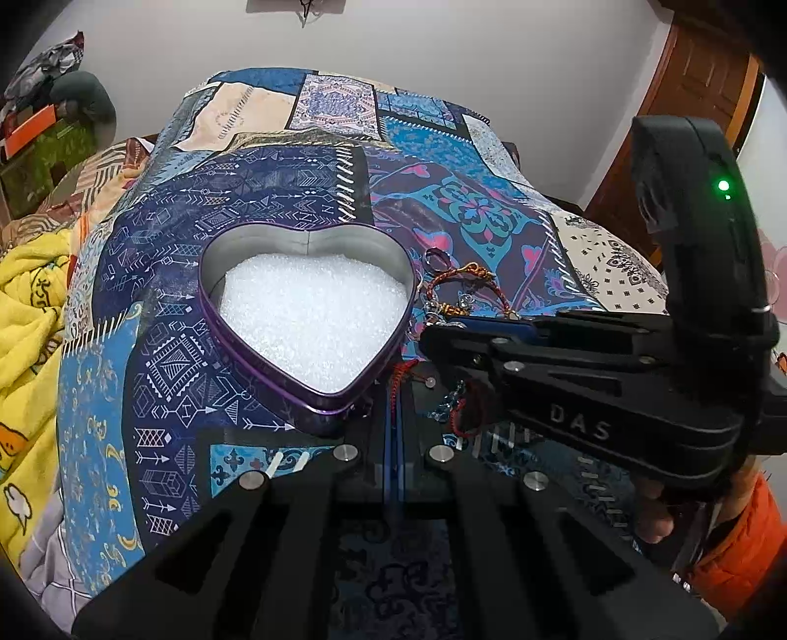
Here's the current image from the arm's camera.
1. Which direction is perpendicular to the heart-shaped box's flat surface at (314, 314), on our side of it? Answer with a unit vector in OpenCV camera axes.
(0.19, -0.66, -0.73)
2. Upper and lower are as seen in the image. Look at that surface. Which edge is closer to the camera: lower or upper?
Lower
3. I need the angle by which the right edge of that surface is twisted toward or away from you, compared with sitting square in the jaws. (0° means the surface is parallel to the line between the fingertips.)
10 degrees away
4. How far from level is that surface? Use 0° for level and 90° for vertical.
5 degrees
